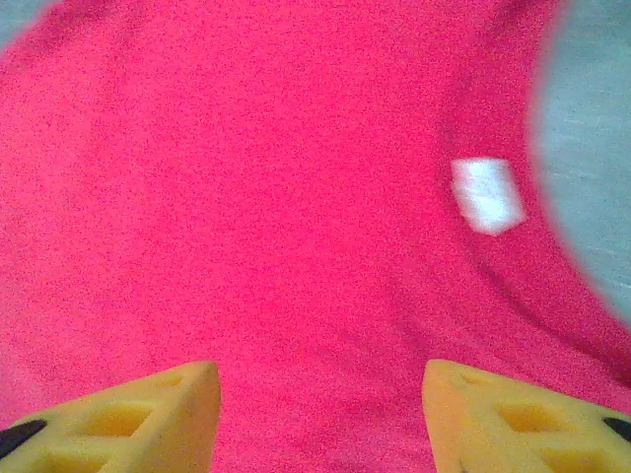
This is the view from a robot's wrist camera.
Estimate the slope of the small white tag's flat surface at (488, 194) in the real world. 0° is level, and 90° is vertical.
0 degrees
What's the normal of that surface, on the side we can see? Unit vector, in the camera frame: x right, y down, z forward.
(-0.44, 0.07, -0.90)
